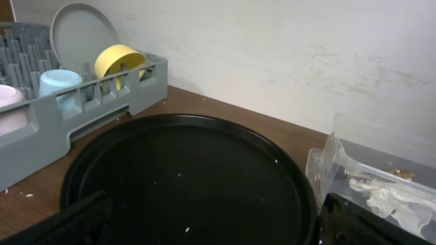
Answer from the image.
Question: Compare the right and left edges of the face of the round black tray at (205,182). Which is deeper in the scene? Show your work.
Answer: Normal (right, down, forward): (0.17, -0.87, -0.47)
Result: the right edge

